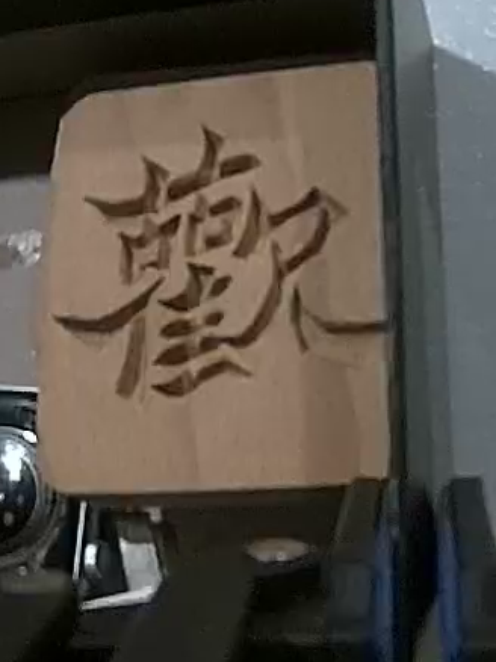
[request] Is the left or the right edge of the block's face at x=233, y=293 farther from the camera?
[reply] Left.
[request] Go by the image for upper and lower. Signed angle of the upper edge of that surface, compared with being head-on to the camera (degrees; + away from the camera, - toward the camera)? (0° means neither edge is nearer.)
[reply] 20
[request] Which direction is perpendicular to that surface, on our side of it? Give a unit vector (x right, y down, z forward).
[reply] x=-0.28, y=-0.30, z=-0.91
